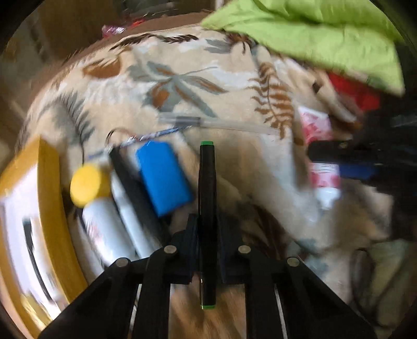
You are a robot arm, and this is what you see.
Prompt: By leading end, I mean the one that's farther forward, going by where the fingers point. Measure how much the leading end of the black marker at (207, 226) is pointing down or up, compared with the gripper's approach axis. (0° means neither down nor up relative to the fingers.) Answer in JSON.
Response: {"direction": "up", "degrees": 54}

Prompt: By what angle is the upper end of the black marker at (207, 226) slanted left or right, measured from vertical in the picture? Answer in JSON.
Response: {"direction": "none", "degrees": 0}

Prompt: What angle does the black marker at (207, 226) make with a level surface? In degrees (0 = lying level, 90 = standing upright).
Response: 0 degrees

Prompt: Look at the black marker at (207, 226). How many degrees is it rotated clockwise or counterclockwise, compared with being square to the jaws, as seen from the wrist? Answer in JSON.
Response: {"direction": "counterclockwise", "degrees": 1}

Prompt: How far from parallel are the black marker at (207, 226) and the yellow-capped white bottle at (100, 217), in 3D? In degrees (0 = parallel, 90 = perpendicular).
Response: 32 degrees

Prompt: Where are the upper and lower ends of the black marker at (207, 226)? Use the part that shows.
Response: (207, 141) and (208, 309)

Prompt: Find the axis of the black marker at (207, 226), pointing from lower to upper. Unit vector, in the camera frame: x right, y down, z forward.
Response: x=-0.01, y=-0.92, z=0.38

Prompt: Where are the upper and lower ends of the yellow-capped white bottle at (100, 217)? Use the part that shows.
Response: (84, 165) and (124, 265)

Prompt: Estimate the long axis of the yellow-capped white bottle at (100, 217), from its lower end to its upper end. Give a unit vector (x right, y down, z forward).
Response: x=-0.54, y=-0.81, z=0.24

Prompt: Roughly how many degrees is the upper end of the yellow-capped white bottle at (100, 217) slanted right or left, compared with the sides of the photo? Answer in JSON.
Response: {"direction": "left", "degrees": 22}

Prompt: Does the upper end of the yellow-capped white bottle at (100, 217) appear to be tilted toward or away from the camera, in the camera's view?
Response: Away

